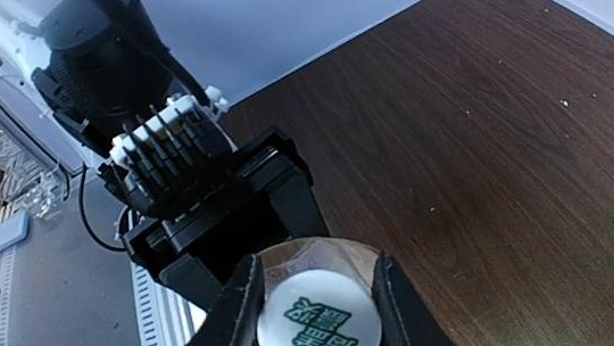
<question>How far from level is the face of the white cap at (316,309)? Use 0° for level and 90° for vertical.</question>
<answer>32 deg</answer>
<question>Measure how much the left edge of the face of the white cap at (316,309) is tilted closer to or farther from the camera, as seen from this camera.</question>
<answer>closer by 3 deg</answer>
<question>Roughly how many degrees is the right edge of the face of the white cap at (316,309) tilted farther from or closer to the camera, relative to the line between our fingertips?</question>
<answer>farther by 4 deg</answer>
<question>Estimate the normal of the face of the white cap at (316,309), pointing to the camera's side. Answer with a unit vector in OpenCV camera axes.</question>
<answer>x=0.03, y=-0.17, z=-0.98</answer>
